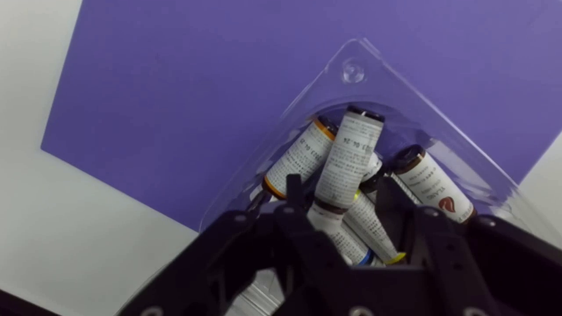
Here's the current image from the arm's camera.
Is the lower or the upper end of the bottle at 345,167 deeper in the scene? Lower.
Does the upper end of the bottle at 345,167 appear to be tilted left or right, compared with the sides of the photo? Right.
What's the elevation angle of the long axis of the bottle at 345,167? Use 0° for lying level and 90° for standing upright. 2°.
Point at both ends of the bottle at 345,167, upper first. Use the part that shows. 369,110 and 322,222
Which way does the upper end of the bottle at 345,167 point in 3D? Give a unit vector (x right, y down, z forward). [0.30, -0.89, -0.33]
